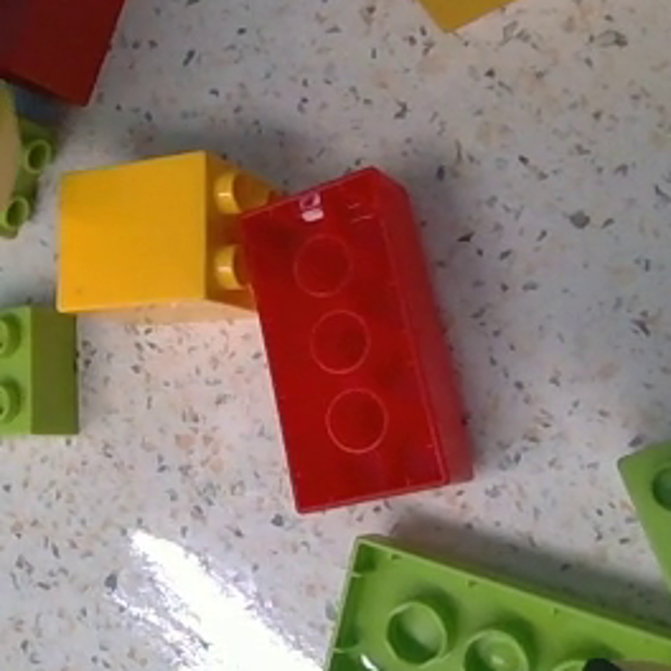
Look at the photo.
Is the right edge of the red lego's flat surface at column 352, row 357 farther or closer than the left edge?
Closer
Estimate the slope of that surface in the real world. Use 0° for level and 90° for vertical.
1 degree
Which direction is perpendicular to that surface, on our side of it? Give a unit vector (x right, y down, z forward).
[-0.39, -0.11, -0.92]
